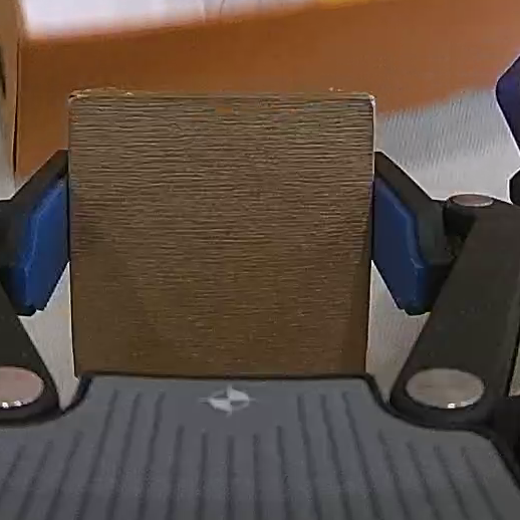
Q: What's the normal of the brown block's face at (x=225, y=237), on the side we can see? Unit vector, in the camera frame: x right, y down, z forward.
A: [0.02, 0.26, -0.97]
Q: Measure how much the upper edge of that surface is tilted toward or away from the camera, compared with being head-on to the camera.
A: 13° toward the camera
